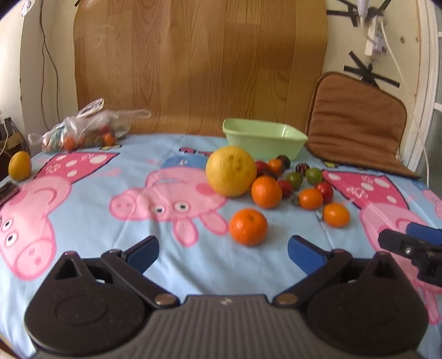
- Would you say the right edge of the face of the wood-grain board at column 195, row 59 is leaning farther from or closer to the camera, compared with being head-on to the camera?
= Closer.
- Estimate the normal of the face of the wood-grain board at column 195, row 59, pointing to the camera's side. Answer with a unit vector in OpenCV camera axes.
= x=-0.11, y=0.54, z=-0.84
